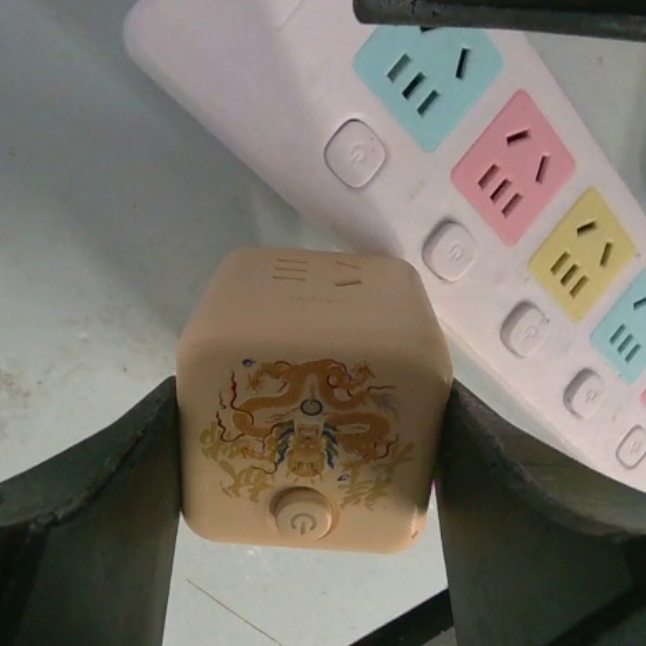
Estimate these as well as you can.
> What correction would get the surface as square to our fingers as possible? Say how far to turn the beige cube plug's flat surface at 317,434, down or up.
Turn it down by 33°.
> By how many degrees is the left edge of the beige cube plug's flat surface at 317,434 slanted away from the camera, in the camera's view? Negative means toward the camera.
2
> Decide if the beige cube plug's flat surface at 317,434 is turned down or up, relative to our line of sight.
Down.
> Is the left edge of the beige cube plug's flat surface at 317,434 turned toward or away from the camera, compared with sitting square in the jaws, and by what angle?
Away from the camera by 1°.
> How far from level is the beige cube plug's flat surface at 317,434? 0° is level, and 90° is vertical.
22°.
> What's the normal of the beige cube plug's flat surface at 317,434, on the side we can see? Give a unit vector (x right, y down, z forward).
x=-0.02, y=0.31, z=-0.95
